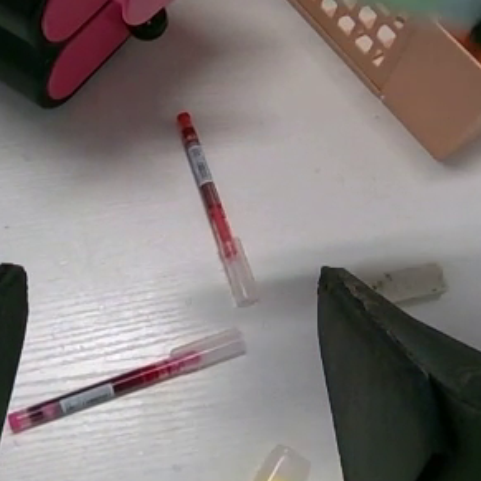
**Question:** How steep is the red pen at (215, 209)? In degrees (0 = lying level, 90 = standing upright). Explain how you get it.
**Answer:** Ends: lower (250, 305); upper (180, 113)
Axis, upper to lower (right, down, forward): [0.33, 0.89, -0.30]
Up: [0.19, -0.41, -0.89]
Result: 2°

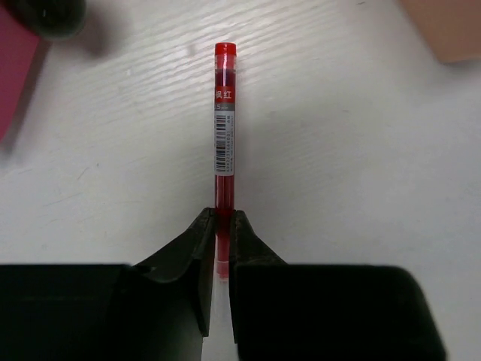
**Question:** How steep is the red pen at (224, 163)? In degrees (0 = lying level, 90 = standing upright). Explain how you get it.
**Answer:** Ends: upper (226, 43); lower (222, 277)
Axis, lower to upper (right, down, forward): [0.03, -0.97, -0.24]
Up: [0.02, 0.25, -0.97]
Result: 1°

